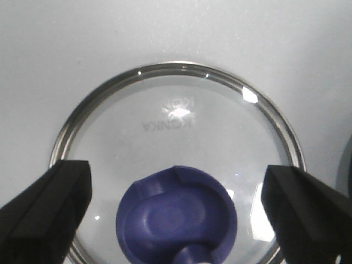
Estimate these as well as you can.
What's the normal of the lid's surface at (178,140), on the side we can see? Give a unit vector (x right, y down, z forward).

x=-0.02, y=0.12, z=-0.99

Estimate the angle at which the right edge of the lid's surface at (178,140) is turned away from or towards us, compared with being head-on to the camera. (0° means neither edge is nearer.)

1 deg towards us

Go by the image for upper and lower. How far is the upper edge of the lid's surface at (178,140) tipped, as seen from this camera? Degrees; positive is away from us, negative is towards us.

-9

